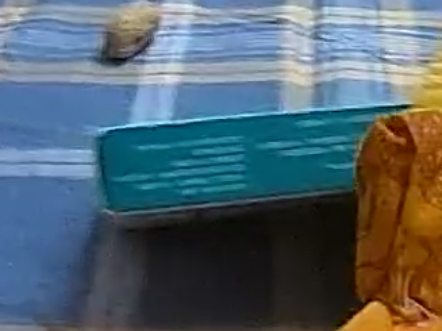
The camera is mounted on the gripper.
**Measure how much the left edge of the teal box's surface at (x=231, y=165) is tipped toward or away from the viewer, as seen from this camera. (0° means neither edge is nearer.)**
4° toward.

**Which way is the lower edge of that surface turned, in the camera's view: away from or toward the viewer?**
Toward.

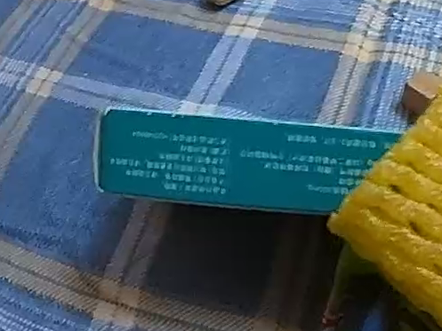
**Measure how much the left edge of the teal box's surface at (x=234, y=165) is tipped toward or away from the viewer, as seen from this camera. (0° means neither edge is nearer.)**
11° away.

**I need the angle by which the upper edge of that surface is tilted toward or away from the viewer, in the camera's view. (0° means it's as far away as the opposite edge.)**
1° away.

